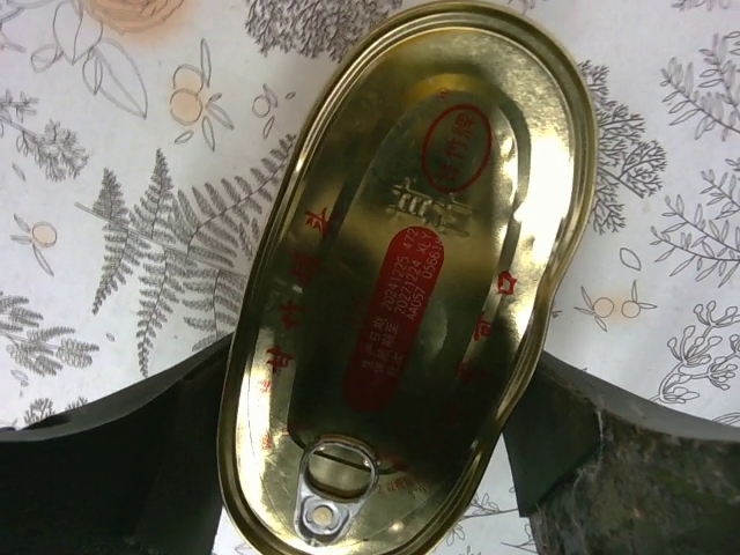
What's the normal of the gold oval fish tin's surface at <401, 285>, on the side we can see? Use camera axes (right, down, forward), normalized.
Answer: [-0.03, 0.05, -1.00]
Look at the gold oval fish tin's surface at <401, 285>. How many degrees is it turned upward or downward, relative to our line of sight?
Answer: down by 4 degrees
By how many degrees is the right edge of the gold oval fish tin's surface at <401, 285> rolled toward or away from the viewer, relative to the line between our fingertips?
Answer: toward by 1 degree
